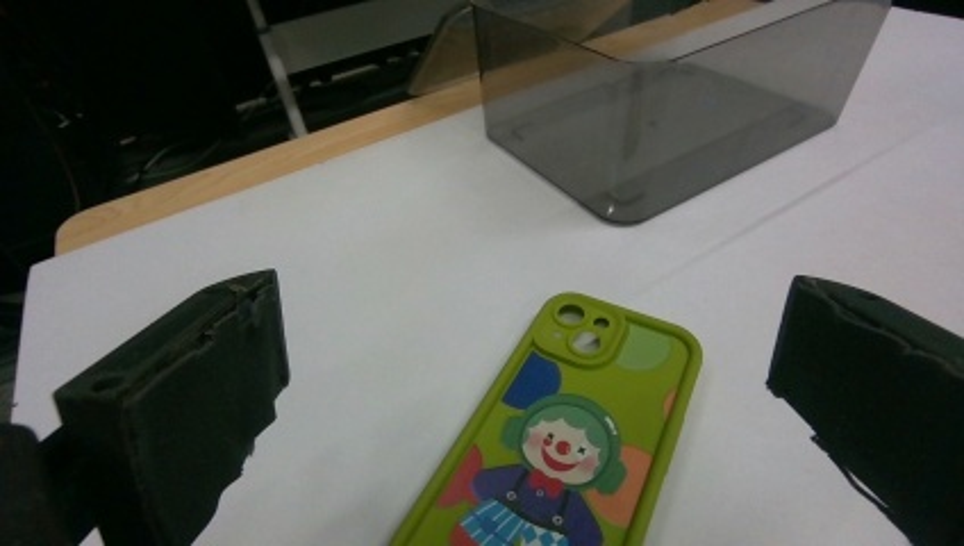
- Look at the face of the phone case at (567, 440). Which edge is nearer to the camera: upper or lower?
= lower
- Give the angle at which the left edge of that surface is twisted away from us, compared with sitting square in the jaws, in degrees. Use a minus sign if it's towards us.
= 4
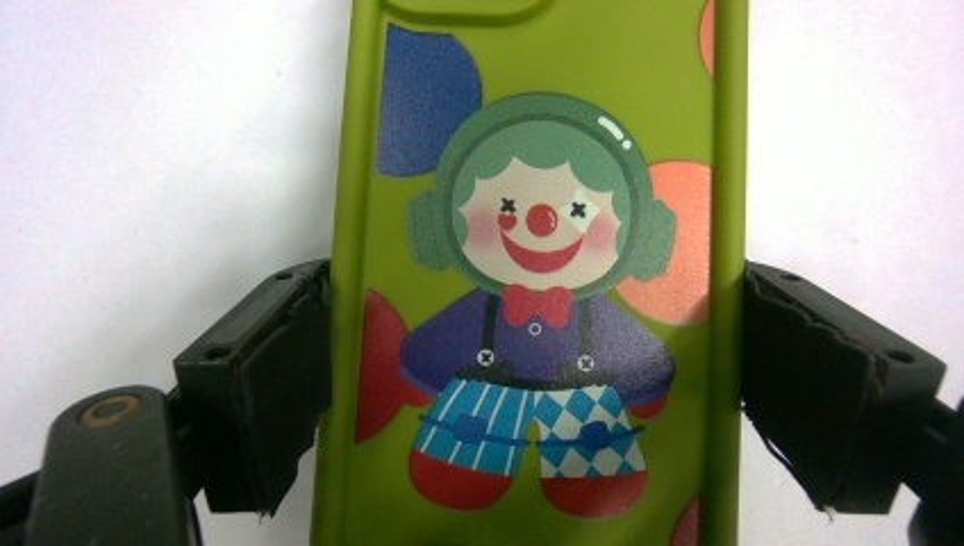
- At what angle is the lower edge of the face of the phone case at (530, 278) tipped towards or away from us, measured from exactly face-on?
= towards by 3°
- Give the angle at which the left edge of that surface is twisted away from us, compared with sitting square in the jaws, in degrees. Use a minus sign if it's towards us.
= 1
